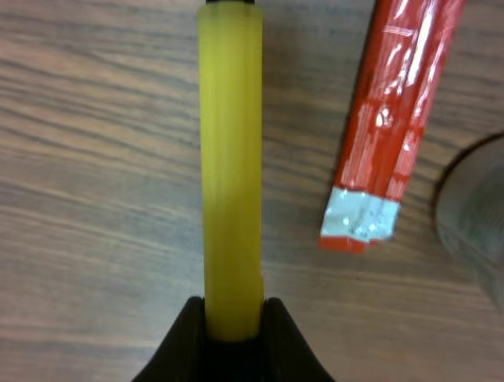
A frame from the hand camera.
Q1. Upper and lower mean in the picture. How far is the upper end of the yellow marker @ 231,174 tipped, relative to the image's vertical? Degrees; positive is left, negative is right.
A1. 1

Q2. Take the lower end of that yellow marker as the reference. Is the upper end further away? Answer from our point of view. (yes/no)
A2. no

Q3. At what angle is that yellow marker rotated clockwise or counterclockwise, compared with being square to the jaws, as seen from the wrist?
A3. 1 degree counterclockwise

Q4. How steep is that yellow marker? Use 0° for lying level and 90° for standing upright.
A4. 13 degrees

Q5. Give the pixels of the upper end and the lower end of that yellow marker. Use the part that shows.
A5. 228,1 and 234,341

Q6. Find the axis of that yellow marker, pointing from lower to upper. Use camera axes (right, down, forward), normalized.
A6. (0.00, -0.98, -0.20)

